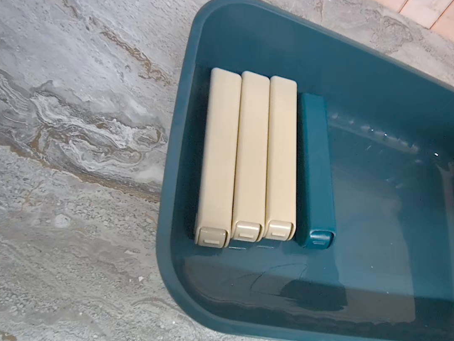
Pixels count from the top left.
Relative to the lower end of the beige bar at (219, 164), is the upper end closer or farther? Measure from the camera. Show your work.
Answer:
Ends: upper (228, 70); lower (210, 247)
Axis, lower to upper (right, down, forward): x=0.11, y=-0.89, z=0.43
Result: Farther.
